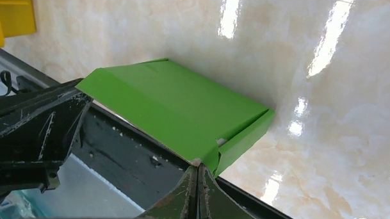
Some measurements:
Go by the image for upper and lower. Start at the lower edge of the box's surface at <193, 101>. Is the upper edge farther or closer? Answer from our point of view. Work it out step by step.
Normal (right, down, forward): (0.21, -0.85, -0.48)
Result: Farther.
